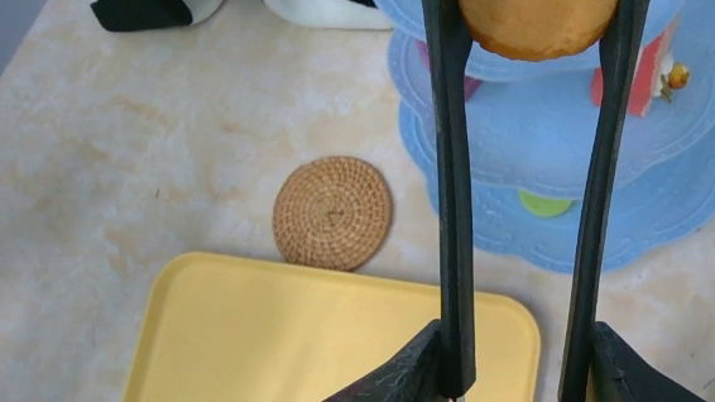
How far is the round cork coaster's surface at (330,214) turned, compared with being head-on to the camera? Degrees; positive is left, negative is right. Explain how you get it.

Normal (right, down, forward): [-0.42, -0.28, -0.86]
Result: 29

